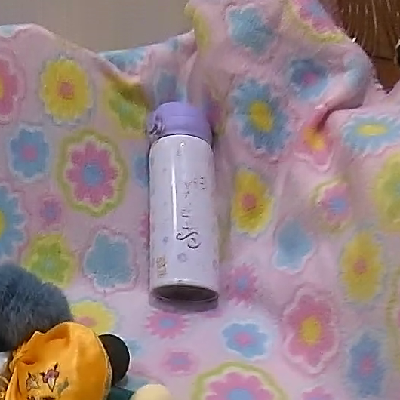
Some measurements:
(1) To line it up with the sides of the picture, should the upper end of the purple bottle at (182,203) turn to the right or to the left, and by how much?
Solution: Turn it right by 1°
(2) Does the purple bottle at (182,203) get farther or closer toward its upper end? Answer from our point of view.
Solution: Farther
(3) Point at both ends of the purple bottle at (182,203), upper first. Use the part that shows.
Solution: (178,102) and (182,306)
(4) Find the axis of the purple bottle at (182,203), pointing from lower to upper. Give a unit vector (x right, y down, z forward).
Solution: x=0.00, y=-0.90, z=0.44
